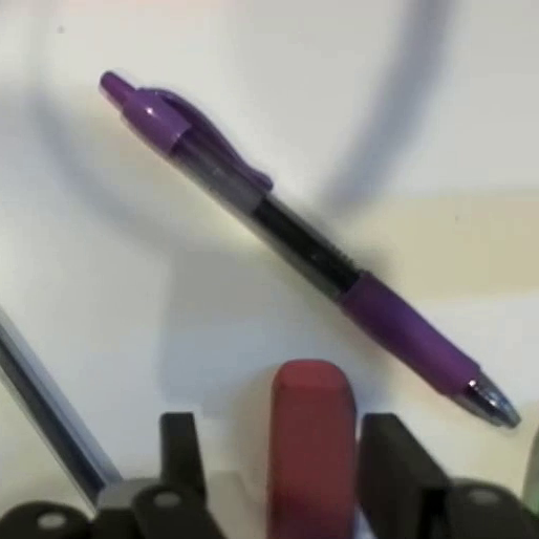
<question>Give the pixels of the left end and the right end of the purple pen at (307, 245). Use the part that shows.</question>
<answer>(105, 69) and (514, 427)</answer>
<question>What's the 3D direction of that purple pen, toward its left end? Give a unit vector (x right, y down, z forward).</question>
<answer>[-0.74, -0.66, 0.08]</answer>
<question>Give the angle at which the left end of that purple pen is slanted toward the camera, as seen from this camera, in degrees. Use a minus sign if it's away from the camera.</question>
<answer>-4</answer>
